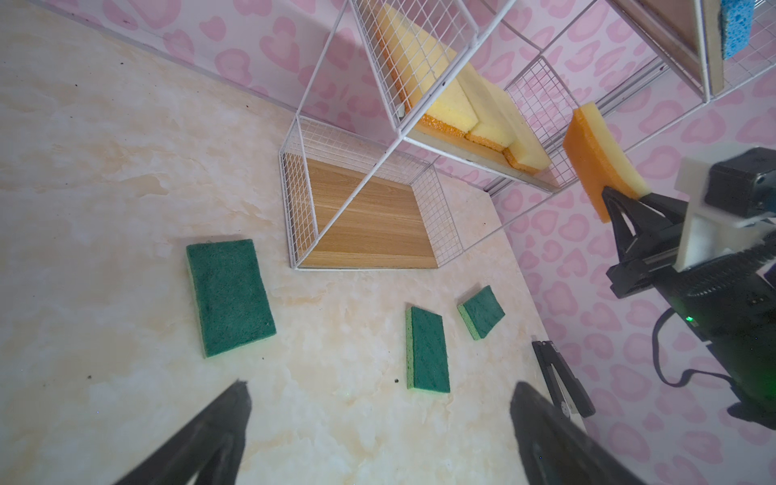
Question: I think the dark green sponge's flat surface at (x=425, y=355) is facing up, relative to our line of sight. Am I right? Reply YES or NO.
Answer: YES

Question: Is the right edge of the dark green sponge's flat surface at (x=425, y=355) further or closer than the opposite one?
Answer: Further

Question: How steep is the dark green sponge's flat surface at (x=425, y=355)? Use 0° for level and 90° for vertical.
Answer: 1 degree

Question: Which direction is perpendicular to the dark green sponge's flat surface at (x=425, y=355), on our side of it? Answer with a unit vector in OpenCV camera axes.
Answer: x=0.57, y=-0.46, z=-0.68

